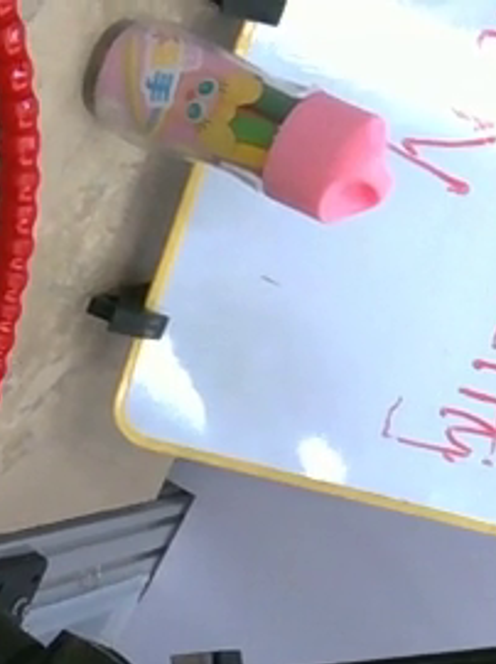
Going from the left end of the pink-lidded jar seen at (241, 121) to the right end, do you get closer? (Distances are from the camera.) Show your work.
Ends: right (391, 187); left (93, 56)
Axis, left to right (right, down, forward): (0.82, 0.46, -0.34)
Result: Yes.
